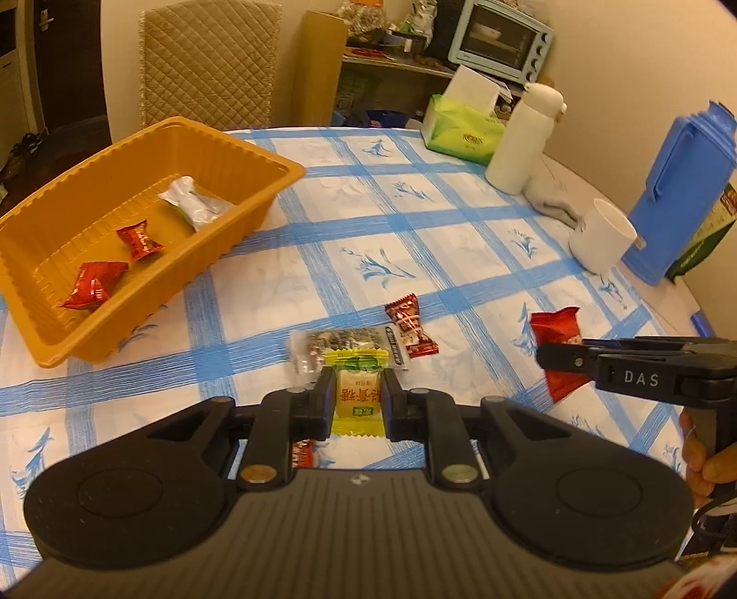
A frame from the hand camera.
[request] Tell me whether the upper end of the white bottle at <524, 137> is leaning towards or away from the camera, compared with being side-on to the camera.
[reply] Towards the camera
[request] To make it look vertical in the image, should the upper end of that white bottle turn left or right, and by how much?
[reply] Turn it 24° left
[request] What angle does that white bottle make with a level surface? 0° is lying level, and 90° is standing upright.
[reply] 89°
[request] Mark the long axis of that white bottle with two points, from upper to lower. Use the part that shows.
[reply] <546, 85> and <500, 190>
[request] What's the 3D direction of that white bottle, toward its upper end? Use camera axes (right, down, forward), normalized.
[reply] x=0.19, y=-0.63, z=-0.75
